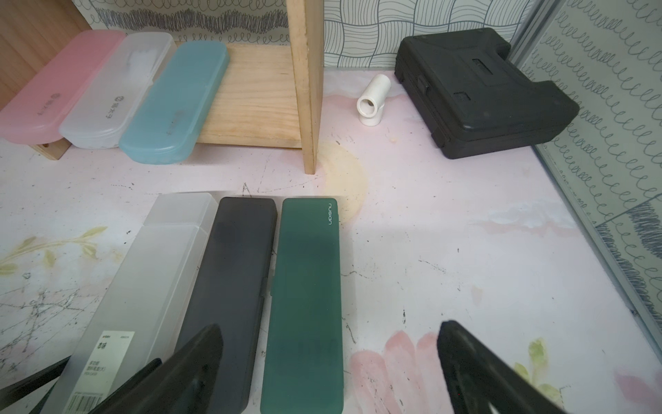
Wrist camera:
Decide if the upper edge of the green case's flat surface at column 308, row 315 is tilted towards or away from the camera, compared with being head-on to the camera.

away

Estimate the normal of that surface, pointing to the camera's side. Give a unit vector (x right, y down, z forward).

x=0.01, y=-0.53, z=-0.85

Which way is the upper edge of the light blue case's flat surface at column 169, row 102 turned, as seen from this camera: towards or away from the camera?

away

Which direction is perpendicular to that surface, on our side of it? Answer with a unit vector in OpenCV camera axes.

x=0.01, y=-0.51, z=-0.86

